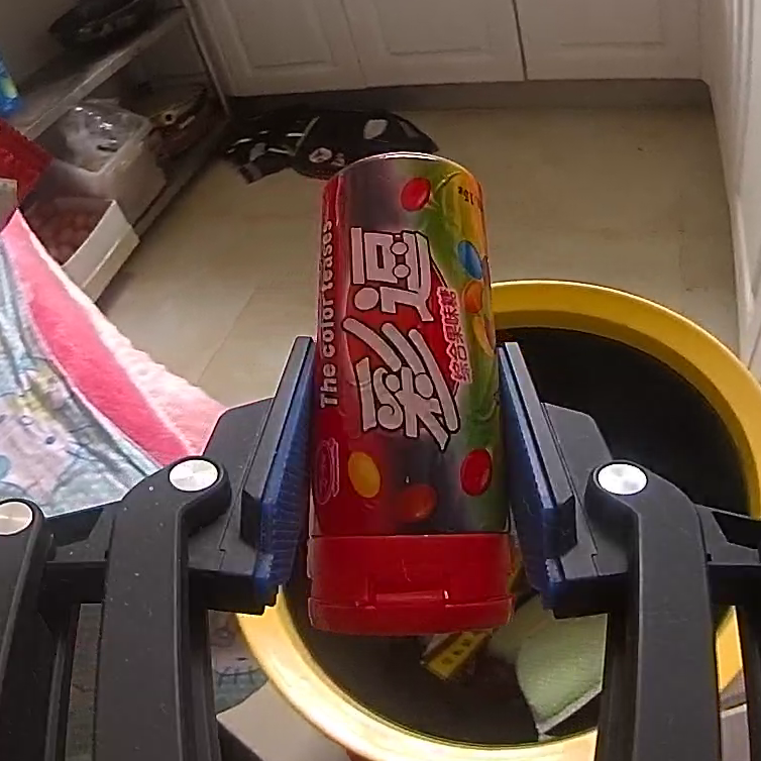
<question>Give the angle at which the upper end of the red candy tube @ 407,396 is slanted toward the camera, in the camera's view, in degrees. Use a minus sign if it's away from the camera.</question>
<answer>-16</answer>
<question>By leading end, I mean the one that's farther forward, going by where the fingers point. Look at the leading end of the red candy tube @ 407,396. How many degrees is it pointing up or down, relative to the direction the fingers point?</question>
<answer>44 degrees up</answer>
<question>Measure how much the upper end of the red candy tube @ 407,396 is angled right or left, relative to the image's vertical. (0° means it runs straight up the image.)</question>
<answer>2 degrees left</answer>
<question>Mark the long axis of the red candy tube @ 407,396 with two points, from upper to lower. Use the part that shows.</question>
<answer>399,154 and 415,634</answer>
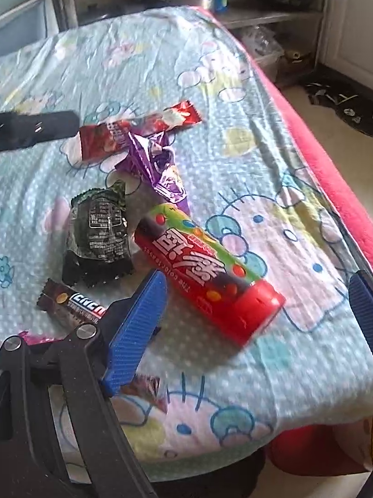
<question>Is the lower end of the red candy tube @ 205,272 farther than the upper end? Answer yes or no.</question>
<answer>no</answer>
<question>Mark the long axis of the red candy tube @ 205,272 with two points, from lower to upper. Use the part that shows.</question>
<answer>264,328 and 149,212</answer>
